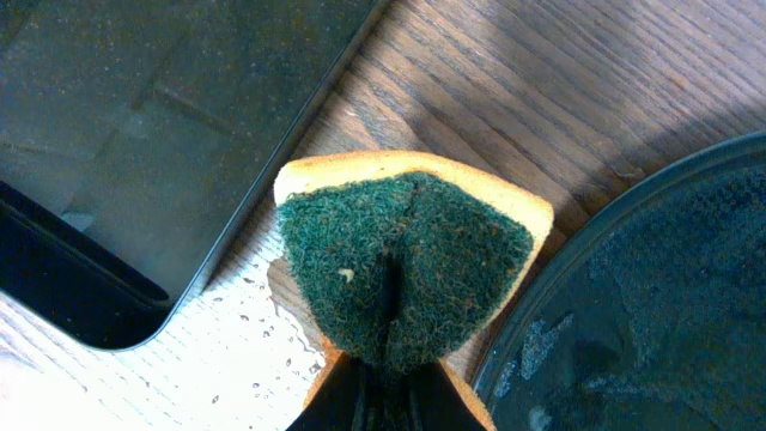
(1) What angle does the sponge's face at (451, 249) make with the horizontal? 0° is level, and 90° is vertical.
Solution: 5°
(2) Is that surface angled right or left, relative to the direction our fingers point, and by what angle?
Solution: 5° left
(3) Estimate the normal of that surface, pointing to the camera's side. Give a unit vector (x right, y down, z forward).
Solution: x=-0.09, y=0.05, z=-1.00
